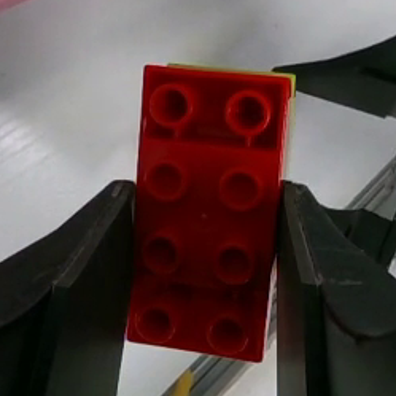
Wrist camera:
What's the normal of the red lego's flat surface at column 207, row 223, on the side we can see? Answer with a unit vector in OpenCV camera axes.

[-0.15, 0.21, -0.97]

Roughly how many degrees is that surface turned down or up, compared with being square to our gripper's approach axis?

up by 45°

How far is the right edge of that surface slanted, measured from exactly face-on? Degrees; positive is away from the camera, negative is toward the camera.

-8

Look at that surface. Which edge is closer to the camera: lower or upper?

upper

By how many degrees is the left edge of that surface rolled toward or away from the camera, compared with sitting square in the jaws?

away by 6°

